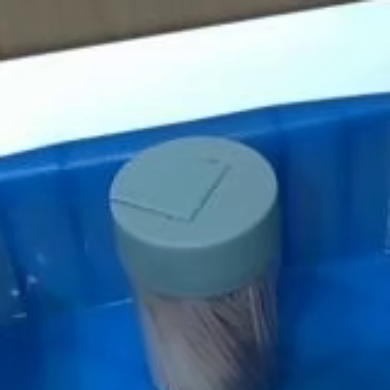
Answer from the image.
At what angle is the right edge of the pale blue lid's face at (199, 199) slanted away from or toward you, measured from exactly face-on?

5 degrees toward me

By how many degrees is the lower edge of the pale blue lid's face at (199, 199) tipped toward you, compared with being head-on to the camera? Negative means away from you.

46

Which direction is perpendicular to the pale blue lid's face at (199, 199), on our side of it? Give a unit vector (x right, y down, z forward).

(-0.07, -0.72, -0.69)

